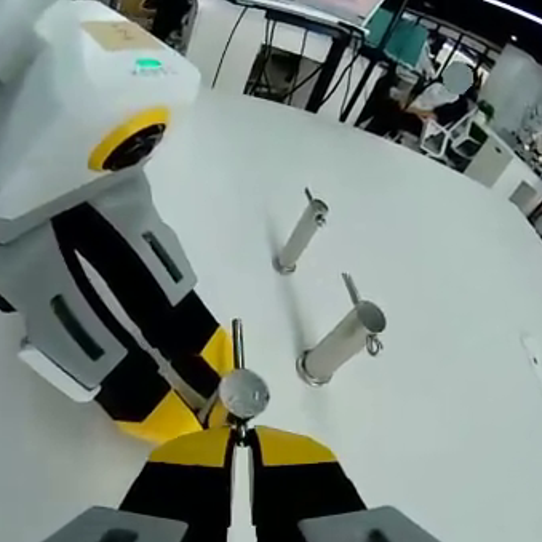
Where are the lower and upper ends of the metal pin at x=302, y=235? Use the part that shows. x=279, y=271 and x=324, y=199
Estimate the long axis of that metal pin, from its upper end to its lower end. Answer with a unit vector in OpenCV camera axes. [-0.38, 0.63, 0.68]
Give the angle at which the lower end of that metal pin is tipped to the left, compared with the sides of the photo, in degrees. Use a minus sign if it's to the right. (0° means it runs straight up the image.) 32
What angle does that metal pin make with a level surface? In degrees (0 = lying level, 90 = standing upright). 89°.
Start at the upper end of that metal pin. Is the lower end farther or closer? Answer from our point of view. Farther.
